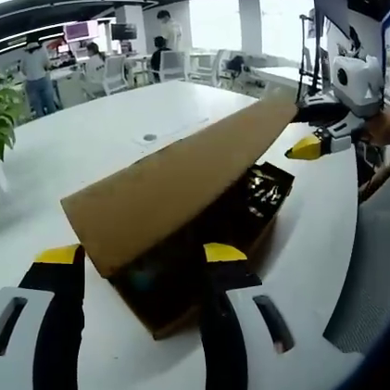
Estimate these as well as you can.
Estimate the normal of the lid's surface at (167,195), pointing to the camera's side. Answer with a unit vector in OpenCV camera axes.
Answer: (0.18, -0.55, -0.82)
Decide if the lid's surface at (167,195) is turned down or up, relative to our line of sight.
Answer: Up
